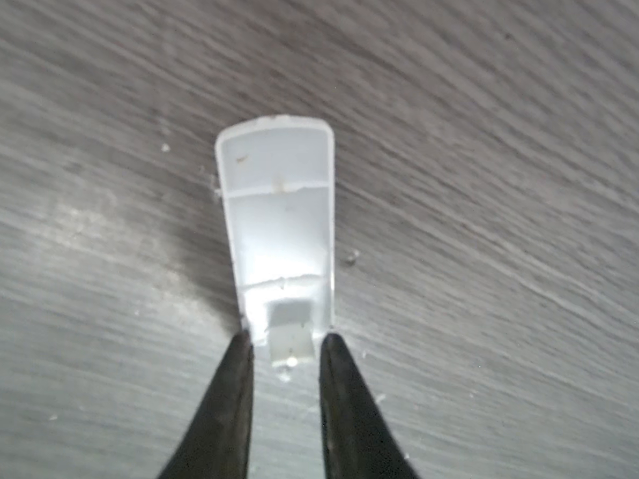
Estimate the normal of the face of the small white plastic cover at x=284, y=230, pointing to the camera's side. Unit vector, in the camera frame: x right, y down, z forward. x=0.17, y=0.54, z=-0.82
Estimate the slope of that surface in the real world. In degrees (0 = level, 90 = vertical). 3 degrees
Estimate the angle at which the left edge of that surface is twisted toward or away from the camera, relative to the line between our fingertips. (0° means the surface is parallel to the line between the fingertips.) toward the camera by 4 degrees
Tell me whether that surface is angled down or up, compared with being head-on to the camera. down
